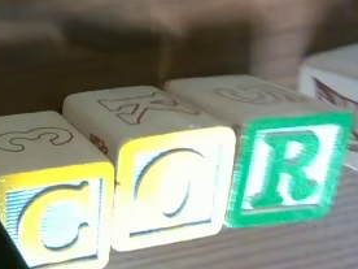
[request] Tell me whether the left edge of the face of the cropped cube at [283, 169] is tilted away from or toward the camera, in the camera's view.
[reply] Toward the camera.
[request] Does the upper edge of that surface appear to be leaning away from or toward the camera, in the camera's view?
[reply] Toward the camera.
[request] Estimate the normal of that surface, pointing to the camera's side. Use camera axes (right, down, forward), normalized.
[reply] (0.59, 0.36, -0.72)
